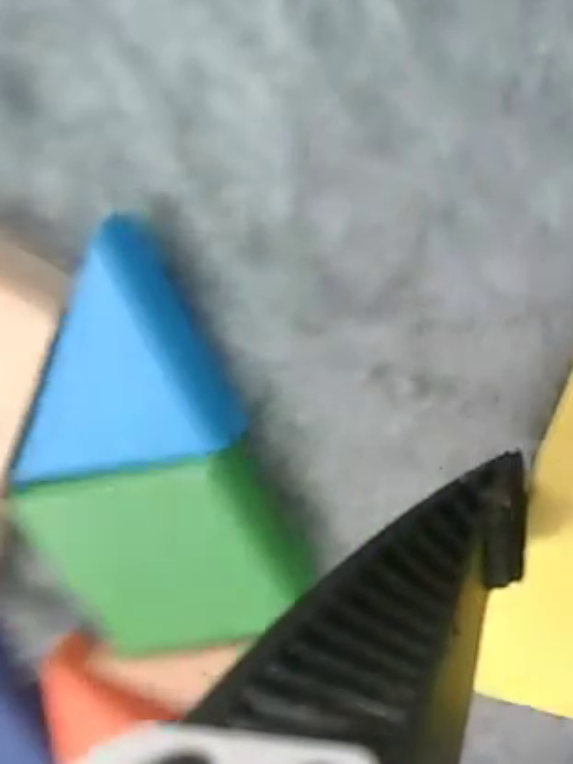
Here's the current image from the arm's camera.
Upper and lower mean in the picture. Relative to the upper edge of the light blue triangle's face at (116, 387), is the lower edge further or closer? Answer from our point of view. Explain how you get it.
Normal (right, down, forward): [-0.35, 0.52, -0.78]
Result: further

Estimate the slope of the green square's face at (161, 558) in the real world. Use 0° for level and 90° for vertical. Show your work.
Normal (right, down, forward): [-0.34, 0.52, -0.78]
Up: [-0.34, 0.52, -0.78]
Result: 0 degrees

